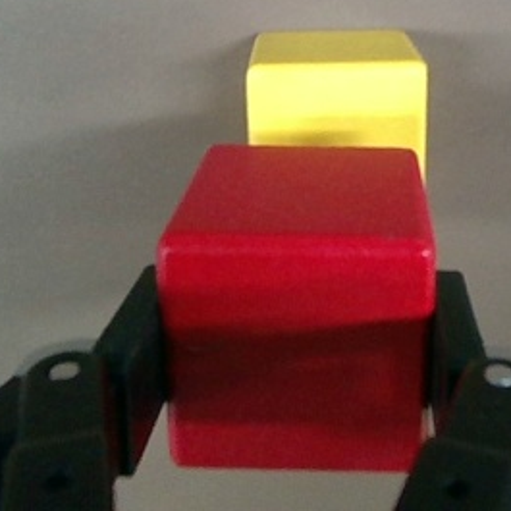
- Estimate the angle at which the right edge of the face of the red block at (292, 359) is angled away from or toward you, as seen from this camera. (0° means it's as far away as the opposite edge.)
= toward me by 5 degrees
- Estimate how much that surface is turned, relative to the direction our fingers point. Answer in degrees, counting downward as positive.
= 6
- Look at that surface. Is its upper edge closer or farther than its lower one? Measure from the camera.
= closer
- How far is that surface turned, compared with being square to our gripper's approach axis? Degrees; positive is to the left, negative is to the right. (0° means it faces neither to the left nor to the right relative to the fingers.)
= 1
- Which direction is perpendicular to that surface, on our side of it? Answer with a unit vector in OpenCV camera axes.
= [-0.13, 0.44, -0.89]
